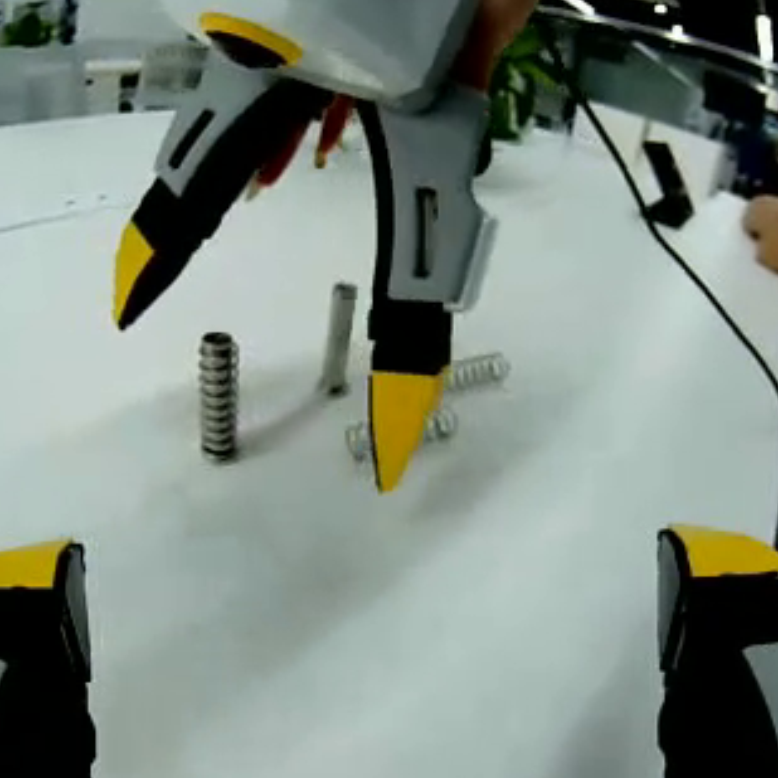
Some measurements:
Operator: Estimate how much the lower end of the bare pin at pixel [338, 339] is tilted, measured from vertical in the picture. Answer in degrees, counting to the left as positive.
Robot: 7
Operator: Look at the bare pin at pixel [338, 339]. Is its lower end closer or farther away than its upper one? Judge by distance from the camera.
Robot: farther away
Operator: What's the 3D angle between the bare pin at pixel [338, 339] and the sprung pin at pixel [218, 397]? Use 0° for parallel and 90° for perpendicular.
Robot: 2 degrees
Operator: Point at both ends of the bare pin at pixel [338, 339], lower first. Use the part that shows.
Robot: [331, 396] and [345, 282]
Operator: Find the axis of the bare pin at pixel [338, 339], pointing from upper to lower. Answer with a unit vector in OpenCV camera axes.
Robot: x=-0.15, y=0.80, z=0.59
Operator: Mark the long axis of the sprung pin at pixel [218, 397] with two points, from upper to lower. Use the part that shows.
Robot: [219, 333] and [219, 462]
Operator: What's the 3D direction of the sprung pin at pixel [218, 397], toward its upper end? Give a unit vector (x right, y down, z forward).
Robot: x=0.17, y=-0.81, z=-0.56
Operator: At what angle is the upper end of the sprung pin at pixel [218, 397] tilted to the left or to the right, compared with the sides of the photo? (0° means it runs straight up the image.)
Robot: 0 degrees
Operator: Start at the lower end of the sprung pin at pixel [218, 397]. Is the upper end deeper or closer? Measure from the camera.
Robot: closer
